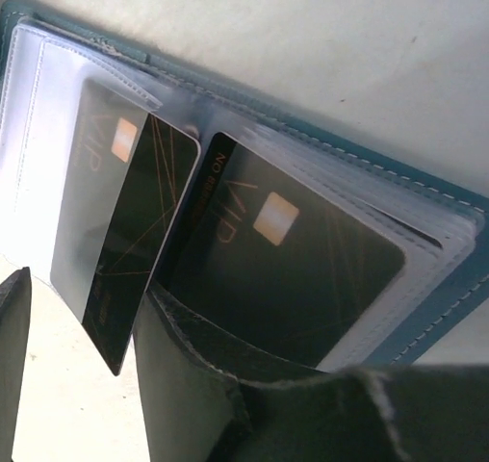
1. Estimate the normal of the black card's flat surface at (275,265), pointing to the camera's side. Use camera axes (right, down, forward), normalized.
[-0.30, 0.27, -0.92]
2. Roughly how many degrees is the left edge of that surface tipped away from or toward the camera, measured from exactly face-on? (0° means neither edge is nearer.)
Away from the camera by 15°.
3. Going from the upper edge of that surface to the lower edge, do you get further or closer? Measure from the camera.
Further.
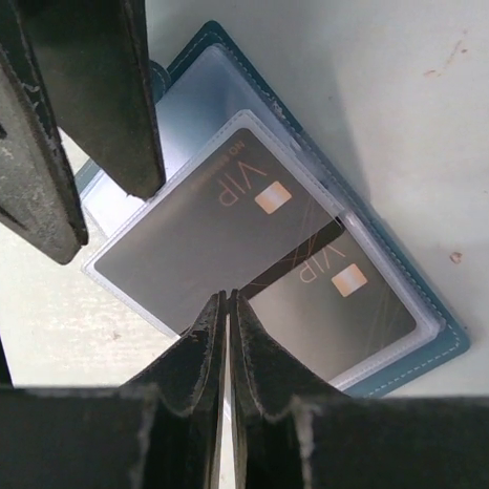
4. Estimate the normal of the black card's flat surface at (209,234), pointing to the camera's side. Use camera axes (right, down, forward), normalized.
[-0.24, 0.22, -0.95]
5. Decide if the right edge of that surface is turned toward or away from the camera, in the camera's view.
Toward the camera.
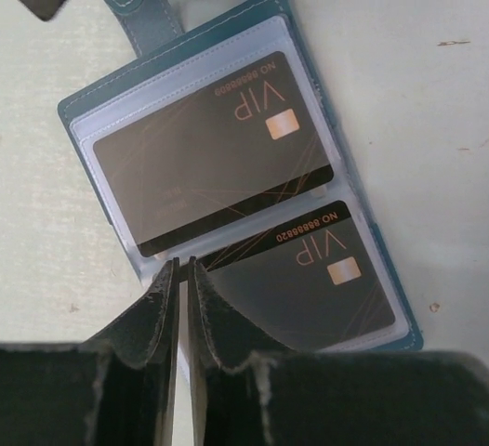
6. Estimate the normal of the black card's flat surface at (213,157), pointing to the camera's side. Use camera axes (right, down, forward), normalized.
[-0.03, 0.15, -0.99]
